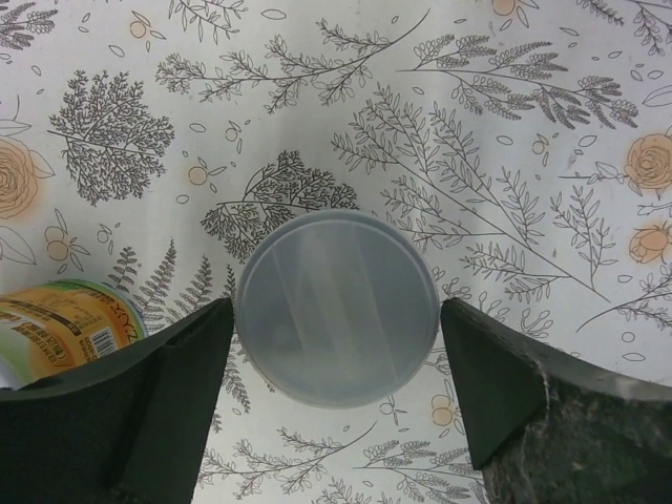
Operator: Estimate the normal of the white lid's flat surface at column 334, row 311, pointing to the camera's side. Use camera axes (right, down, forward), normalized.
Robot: x=-0.05, y=0.16, z=-0.99
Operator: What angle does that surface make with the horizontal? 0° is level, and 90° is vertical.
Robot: 3°
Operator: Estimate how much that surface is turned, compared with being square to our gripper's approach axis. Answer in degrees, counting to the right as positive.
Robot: -3
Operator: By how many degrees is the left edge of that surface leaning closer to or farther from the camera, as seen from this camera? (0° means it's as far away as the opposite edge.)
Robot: Farther by 4°
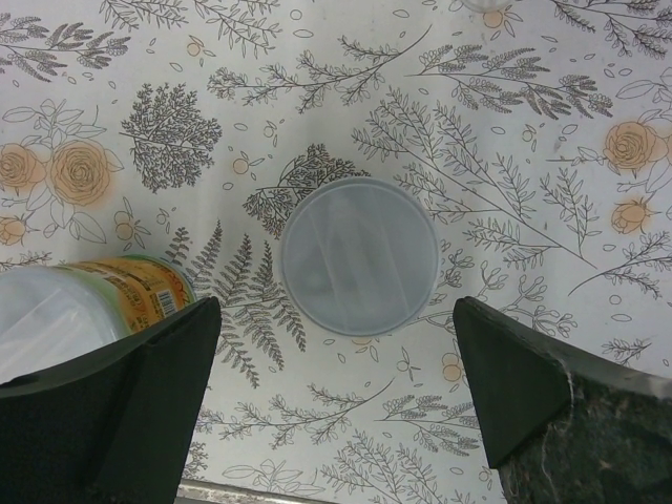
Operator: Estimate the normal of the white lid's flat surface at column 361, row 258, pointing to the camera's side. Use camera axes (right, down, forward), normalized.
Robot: x=-0.07, y=0.04, z=-1.00
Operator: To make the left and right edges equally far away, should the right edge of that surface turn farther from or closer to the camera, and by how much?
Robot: Turn it farther from the camera by 1°
